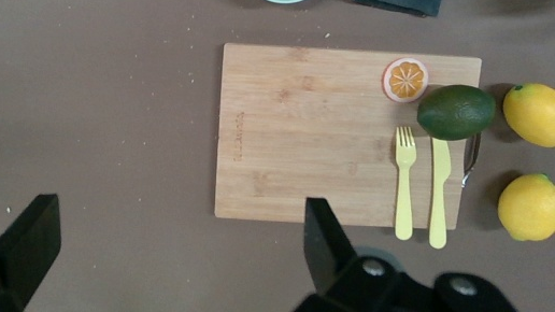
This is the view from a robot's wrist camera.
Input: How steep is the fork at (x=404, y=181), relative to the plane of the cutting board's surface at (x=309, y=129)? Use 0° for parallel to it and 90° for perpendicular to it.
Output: 3 degrees
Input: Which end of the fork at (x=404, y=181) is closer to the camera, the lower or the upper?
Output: upper
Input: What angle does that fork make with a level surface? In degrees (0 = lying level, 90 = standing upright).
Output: 3 degrees
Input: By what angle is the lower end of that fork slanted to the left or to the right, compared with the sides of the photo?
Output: left by 2 degrees
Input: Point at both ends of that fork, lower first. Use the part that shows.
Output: (x=402, y=239) and (x=406, y=127)
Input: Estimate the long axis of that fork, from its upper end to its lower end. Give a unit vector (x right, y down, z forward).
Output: [0.03, 0.90, 0.44]
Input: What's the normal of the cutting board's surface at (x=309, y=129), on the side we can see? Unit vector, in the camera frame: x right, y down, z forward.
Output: [0.12, 0.38, -0.92]
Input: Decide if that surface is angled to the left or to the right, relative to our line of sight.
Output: right
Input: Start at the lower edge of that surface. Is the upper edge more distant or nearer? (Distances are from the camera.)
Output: nearer
